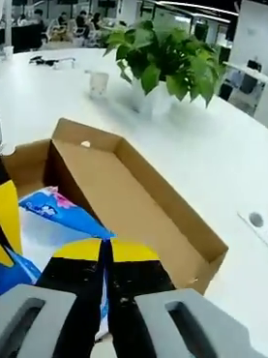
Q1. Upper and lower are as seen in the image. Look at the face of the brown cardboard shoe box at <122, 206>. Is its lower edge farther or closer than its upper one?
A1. Closer

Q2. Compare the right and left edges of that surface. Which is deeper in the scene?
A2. Right

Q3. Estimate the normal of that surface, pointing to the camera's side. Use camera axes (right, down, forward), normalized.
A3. (0.57, -0.75, -0.34)

